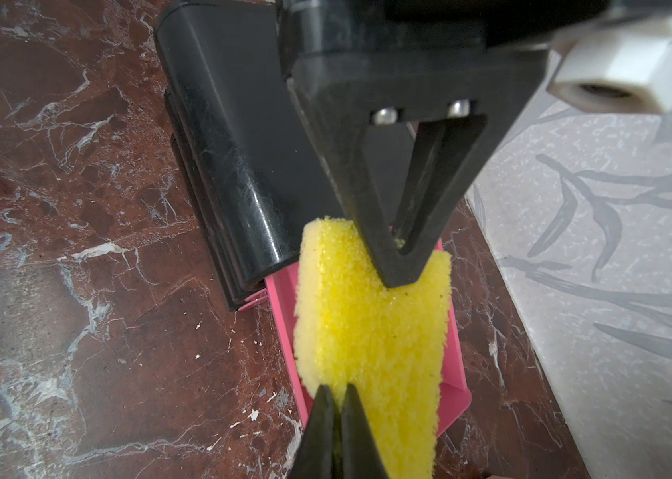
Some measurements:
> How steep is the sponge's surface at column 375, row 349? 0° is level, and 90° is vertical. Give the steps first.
Normal (right, down, forward): [0.52, -0.16, -0.84]
Up: [0.41, -0.33, -0.85]
Result: 12°
